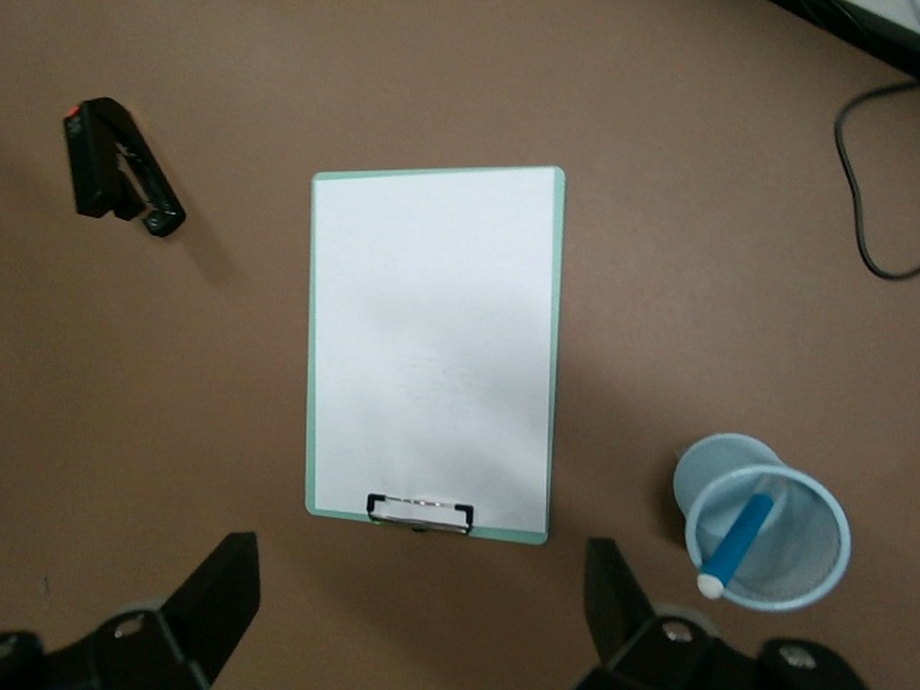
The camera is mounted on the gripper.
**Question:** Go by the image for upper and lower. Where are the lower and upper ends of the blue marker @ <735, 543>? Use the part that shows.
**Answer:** <703, 594> and <767, 493>

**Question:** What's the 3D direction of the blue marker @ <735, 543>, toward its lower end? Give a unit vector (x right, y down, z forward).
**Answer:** x=-0.69, y=0.36, z=-0.63

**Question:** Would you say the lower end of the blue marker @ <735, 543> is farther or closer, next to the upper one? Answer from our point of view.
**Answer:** Closer

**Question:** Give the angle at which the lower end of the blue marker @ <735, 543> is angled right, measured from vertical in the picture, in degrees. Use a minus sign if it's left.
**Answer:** -33

